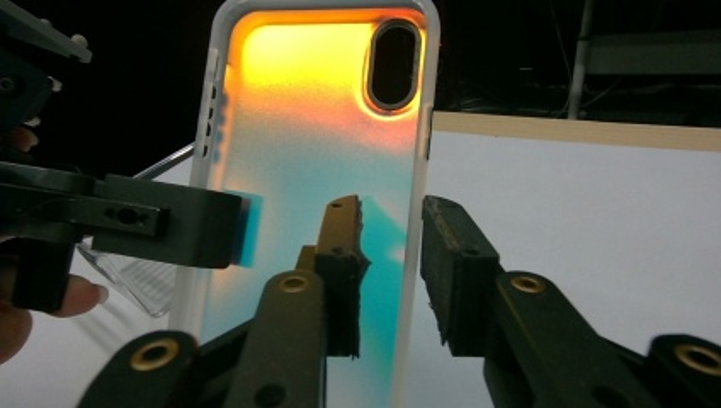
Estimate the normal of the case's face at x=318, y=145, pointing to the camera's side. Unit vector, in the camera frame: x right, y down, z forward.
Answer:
[-0.12, -0.10, -0.99]
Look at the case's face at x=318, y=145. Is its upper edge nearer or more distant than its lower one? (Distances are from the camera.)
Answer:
more distant
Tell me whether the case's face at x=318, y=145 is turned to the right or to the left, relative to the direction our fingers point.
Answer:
left
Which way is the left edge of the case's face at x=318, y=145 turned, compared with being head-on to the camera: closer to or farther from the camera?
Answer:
farther
